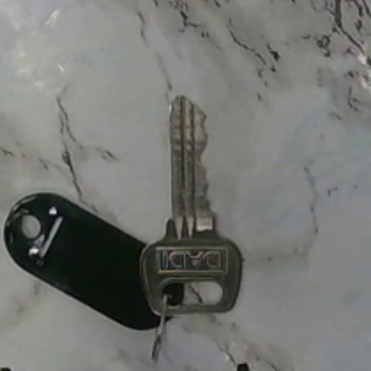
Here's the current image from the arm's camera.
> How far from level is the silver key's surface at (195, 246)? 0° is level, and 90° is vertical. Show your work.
Normal (right, down, forward): [-0.03, 0.17, -0.99]
Up: [-0.13, 0.21, -0.97]
Result: 6 deg
